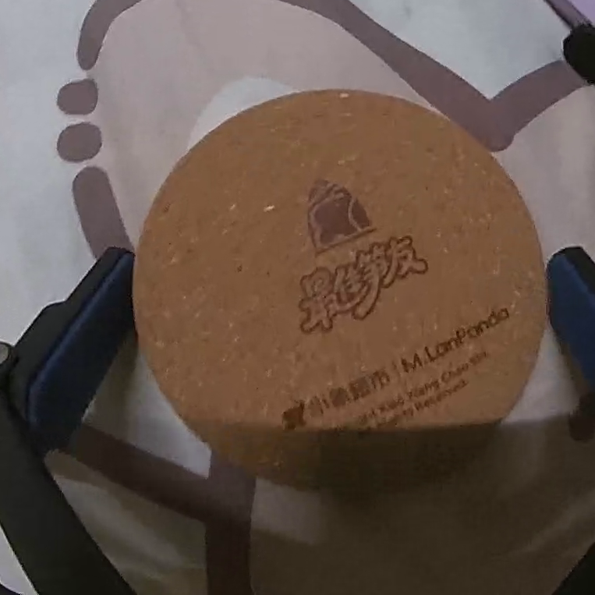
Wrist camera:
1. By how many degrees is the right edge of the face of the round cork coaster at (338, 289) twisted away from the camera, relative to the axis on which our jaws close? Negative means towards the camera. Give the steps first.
Normal (right, down, forward): x=0.01, y=-0.05, z=-1.00
Line between the fingertips: x=1.00, y=0.02, z=-0.07
Result: 5
